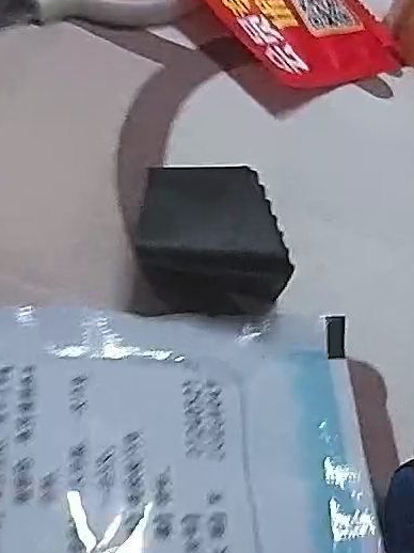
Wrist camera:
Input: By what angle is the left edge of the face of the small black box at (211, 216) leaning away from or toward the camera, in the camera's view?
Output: Toward the camera by 5°
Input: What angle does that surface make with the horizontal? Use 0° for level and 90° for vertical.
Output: 11°
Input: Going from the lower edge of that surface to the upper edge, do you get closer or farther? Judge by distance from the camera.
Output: Farther
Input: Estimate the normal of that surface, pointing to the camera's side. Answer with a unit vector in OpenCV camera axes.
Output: x=0.07, y=-0.44, z=-0.89
